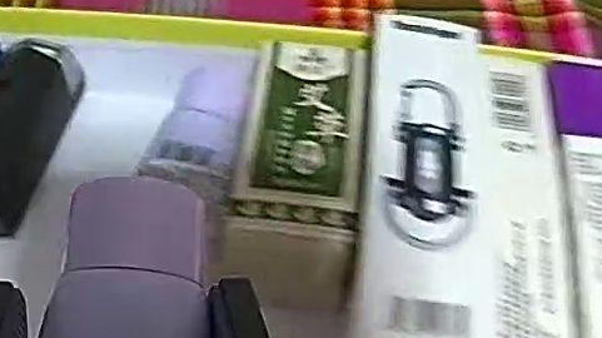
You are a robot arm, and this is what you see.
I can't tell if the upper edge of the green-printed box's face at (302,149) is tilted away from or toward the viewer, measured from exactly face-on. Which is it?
away
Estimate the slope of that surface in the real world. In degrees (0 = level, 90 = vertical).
1 degree
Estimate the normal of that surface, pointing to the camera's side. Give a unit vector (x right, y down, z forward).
[0.04, -0.66, -0.75]
